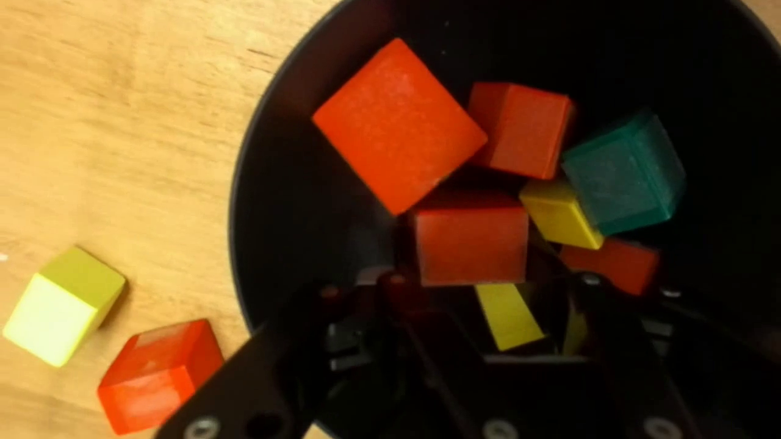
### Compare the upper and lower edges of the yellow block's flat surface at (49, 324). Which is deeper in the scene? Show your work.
Normal (right, down, forward): x=-0.01, y=0.22, z=-0.98
Result: lower

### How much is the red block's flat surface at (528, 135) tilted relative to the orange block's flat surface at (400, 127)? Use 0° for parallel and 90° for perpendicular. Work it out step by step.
Normal (right, down, forward): x=-0.12, y=0.23, z=-0.96
Other normal: x=-0.10, y=0.07, z=-0.99
Result: 9°

